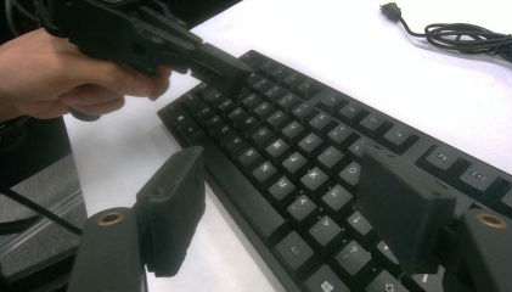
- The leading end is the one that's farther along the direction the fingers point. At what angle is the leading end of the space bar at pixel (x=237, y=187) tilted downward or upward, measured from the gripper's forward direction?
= Up by 20°.
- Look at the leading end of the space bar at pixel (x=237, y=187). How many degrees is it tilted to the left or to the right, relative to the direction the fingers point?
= Left by 36°.
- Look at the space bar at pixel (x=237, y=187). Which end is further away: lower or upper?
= Upper.
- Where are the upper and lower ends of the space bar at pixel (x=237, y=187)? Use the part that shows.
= (x=196, y=139) and (x=280, y=237)
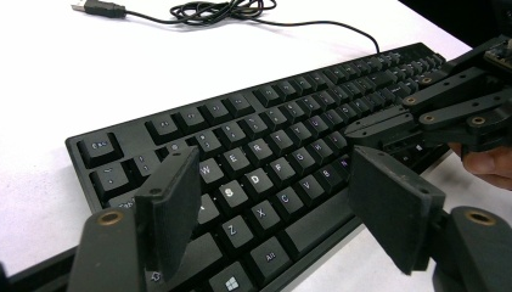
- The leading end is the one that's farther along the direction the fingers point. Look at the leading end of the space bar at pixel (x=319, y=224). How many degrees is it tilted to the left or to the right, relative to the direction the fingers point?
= Right by 51°.
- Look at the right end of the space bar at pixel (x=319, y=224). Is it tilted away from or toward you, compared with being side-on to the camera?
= Away.
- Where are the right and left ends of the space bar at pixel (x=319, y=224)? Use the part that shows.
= (x=353, y=198) and (x=286, y=249)
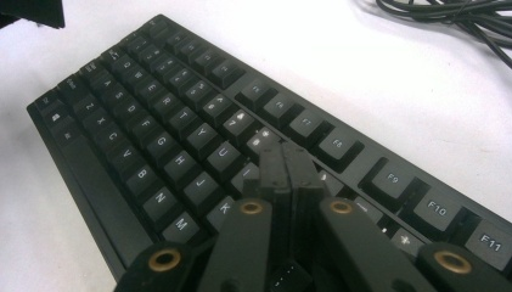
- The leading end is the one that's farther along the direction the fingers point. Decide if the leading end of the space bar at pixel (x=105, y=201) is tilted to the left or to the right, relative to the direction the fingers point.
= Left.
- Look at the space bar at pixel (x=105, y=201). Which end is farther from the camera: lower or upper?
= Upper.
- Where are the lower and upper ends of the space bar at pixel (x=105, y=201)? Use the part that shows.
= (x=139, y=257) and (x=69, y=142)
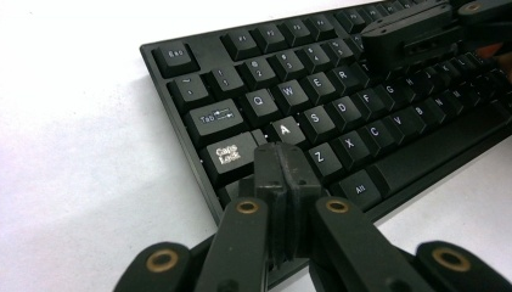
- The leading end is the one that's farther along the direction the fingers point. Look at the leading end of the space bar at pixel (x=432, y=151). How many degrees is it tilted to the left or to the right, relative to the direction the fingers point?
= Right by 60°.
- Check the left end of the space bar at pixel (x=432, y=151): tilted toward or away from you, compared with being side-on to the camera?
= Toward.
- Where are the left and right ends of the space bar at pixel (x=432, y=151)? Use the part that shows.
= (x=375, y=184) and (x=504, y=109)
